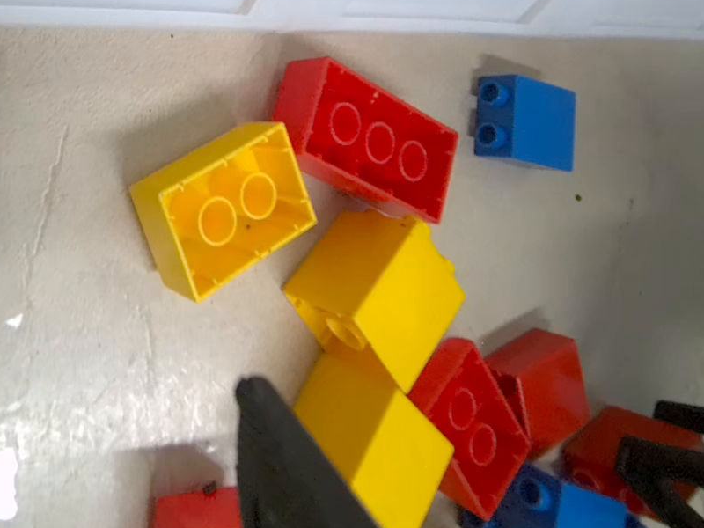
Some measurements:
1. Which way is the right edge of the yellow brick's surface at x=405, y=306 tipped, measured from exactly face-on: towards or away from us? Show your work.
Normal (right, down, forward): (0.71, 0.14, -0.69)
Result: away from us
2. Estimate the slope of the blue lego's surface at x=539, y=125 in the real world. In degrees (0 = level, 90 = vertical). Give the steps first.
Normal (right, down, forward): (0.69, 0.16, -0.71)
Up: (0.70, 0.15, -0.69)
Result: 1°
